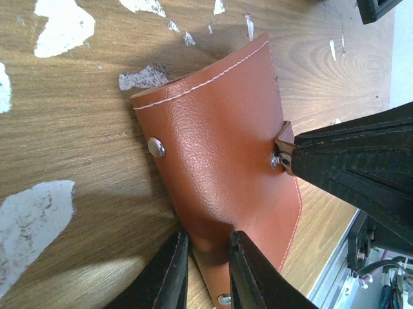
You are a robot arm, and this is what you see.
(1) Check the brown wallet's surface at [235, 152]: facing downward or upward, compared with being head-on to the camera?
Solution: down
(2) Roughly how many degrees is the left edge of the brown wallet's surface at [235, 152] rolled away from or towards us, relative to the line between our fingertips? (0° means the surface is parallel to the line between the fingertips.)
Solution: towards by 49 degrees
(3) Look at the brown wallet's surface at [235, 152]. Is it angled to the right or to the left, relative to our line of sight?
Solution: right
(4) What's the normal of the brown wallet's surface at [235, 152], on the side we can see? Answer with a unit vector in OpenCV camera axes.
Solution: x=0.75, y=0.10, z=-0.65
